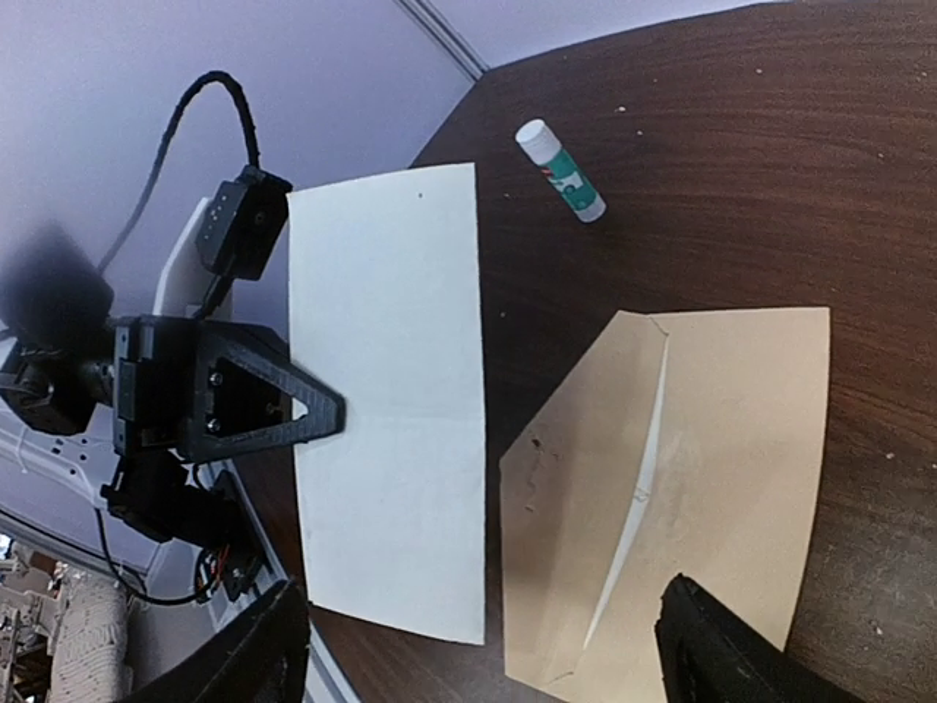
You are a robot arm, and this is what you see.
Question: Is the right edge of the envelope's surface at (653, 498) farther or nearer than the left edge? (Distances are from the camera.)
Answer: nearer

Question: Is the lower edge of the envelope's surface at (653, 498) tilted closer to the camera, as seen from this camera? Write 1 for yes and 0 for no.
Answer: 1

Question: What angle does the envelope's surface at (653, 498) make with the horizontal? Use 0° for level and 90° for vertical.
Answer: 1 deg

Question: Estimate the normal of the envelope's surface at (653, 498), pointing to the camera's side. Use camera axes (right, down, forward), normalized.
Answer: (-0.62, -0.49, -0.61)

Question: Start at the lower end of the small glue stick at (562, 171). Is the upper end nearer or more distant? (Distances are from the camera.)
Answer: nearer

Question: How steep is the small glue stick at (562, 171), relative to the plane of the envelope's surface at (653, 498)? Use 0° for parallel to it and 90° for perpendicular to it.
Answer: 89 deg

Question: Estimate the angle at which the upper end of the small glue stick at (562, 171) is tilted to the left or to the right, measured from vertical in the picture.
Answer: left by 38 deg

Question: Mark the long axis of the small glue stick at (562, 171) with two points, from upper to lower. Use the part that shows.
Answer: (525, 125) and (597, 218)

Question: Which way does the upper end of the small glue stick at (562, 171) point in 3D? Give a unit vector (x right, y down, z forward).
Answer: (-0.63, -0.49, -0.60)

